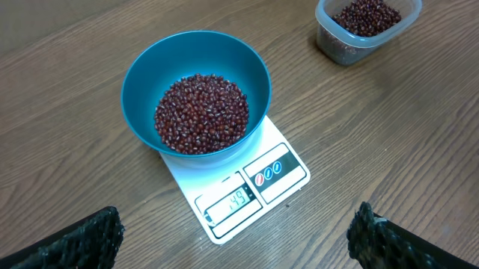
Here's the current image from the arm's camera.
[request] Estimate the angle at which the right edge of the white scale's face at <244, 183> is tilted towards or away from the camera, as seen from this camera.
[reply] 5° away
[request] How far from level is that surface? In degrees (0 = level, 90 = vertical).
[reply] 6°
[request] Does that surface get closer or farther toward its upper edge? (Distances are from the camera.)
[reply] Farther
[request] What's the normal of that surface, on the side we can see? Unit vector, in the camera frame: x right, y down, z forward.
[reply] (0.06, -0.33, -0.94)
